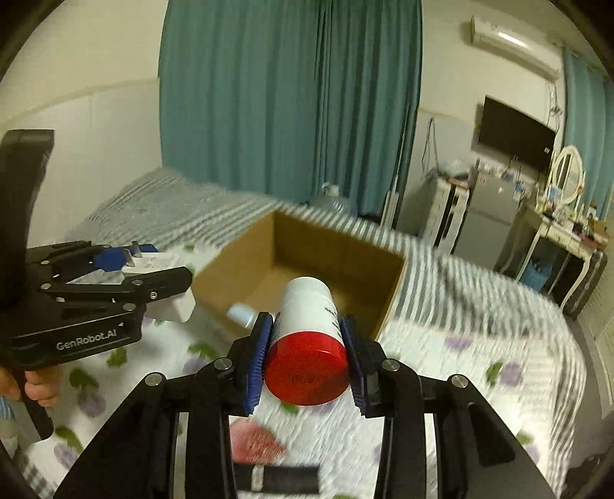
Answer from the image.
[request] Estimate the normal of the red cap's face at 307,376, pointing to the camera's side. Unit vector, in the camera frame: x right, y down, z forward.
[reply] (0.01, 0.33, -0.95)
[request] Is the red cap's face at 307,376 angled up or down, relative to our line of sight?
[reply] Down
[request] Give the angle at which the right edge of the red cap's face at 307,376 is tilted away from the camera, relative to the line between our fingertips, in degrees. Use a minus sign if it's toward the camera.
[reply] 0
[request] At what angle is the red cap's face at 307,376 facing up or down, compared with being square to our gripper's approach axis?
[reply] 6 degrees down
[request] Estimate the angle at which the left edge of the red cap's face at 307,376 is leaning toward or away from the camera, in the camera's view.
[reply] 1 degree toward the camera
